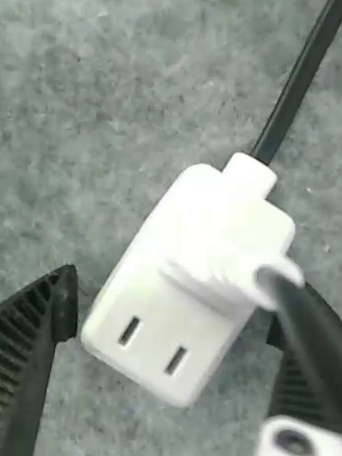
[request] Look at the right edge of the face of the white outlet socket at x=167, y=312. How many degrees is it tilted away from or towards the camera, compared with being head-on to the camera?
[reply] away by 4 degrees
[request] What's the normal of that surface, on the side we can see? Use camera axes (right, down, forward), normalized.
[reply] (0.08, 0.04, -1.00)
